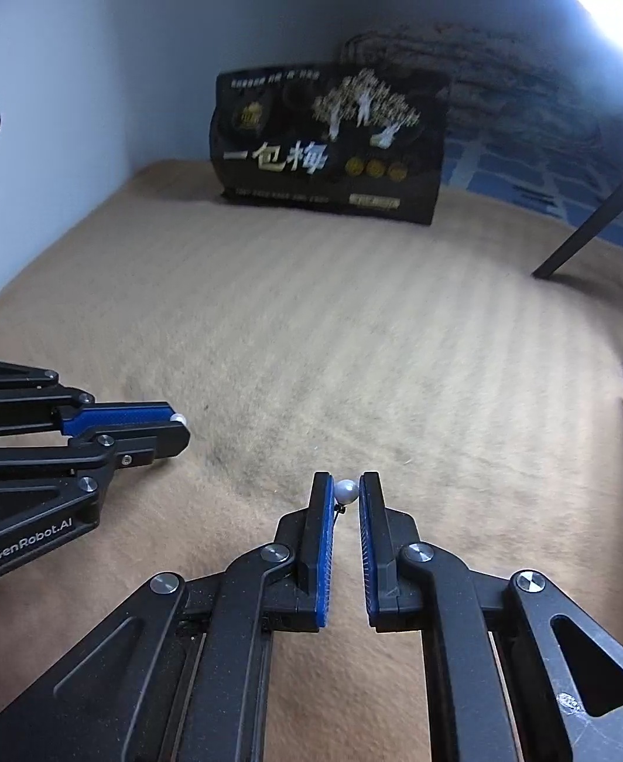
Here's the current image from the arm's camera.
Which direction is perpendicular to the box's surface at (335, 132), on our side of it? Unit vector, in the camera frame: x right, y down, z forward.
x=-0.33, y=0.57, z=-0.75
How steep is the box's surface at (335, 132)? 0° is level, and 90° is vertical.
75 degrees
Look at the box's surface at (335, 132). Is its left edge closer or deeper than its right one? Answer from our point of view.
deeper
